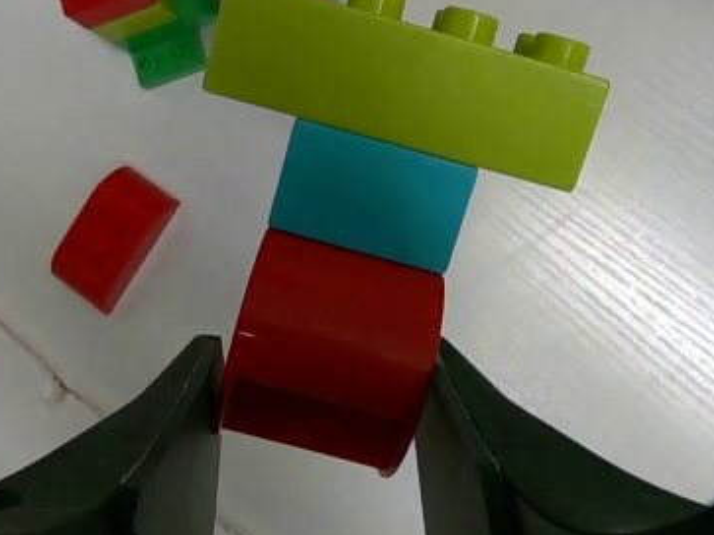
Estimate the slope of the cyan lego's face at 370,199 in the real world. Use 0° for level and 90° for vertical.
17 deg

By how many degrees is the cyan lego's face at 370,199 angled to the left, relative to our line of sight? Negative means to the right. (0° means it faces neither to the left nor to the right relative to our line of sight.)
1

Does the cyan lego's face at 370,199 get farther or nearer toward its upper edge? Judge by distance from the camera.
nearer

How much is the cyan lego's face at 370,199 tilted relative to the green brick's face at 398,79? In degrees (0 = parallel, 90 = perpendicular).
2 deg

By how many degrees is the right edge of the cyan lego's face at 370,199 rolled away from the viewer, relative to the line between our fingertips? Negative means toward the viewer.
-4

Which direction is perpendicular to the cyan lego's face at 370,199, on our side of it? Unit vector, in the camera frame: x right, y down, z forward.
[-0.04, 0.30, -0.95]

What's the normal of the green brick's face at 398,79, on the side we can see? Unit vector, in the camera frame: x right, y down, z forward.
[-0.05, 0.33, -0.94]

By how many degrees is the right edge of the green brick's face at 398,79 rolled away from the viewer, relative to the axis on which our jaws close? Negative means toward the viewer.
-5

